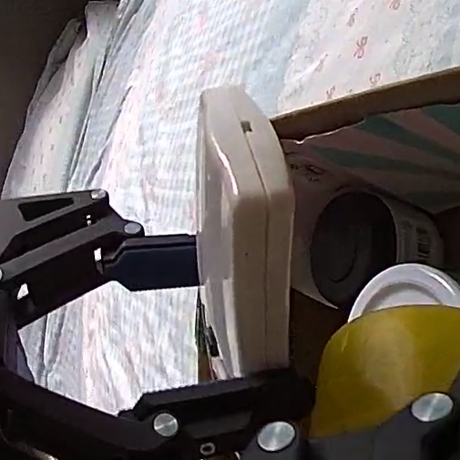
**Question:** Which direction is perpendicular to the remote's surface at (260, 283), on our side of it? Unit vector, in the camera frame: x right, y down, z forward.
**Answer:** x=0.03, y=0.56, z=-0.83

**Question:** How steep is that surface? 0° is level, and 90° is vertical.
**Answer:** 78°

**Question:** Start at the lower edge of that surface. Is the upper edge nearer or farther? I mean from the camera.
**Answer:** nearer

